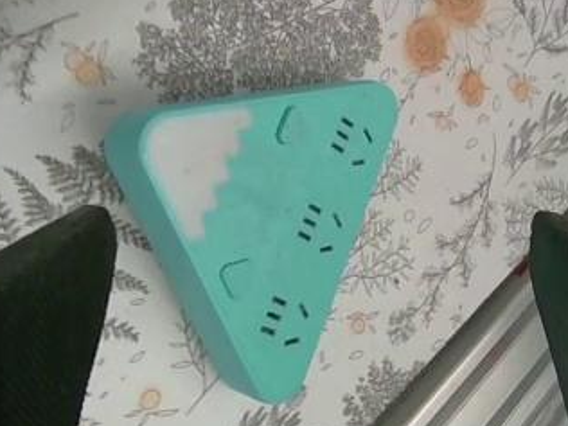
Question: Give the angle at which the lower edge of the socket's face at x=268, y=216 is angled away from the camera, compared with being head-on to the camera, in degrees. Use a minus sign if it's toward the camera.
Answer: 7

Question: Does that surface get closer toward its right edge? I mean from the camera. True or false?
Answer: False.

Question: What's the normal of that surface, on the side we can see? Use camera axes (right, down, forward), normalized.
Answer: [0.60, 0.10, -0.80]

